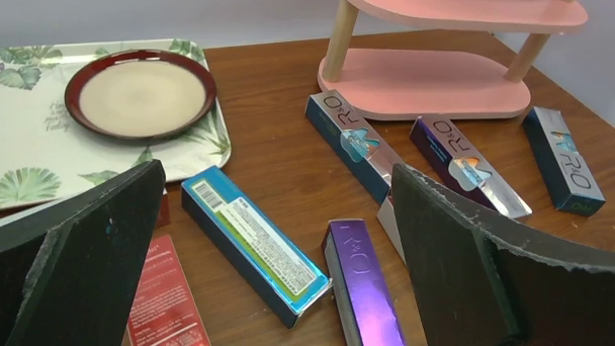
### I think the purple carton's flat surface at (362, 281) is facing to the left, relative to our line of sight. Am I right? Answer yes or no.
No

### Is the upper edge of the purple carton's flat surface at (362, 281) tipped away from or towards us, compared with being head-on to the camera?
Away

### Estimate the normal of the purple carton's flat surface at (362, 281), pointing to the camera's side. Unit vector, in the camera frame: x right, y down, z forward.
(0.15, -0.63, -0.76)

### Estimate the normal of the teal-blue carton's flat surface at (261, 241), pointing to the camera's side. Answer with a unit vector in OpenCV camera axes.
(0.17, -0.63, -0.76)

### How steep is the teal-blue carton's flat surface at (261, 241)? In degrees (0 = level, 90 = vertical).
0°

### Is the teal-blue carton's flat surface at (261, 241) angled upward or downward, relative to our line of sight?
Up

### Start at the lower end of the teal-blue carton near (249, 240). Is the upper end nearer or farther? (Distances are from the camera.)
Farther

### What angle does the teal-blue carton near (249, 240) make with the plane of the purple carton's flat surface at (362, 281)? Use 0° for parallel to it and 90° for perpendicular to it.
0°

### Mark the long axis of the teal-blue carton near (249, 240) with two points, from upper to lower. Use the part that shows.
(191, 174) and (311, 310)

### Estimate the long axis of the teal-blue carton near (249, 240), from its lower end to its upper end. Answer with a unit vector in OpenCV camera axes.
(-0.70, -0.62, 0.37)

